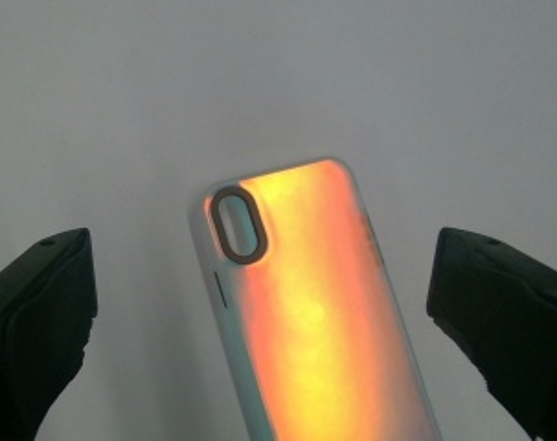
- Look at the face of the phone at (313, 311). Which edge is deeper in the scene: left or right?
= the right edge
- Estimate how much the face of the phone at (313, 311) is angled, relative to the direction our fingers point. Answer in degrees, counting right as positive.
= 15
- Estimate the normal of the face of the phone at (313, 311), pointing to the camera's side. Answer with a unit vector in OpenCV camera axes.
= [0.36, -0.17, -0.92]
